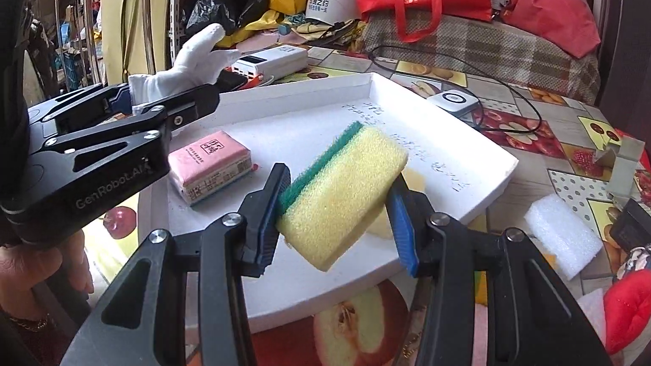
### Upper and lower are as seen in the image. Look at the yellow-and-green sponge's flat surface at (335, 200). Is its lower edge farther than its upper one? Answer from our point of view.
no

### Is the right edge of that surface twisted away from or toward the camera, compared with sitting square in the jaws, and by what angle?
2° toward the camera

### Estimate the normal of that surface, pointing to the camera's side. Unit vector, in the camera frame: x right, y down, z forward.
(-0.07, -0.25, -0.97)

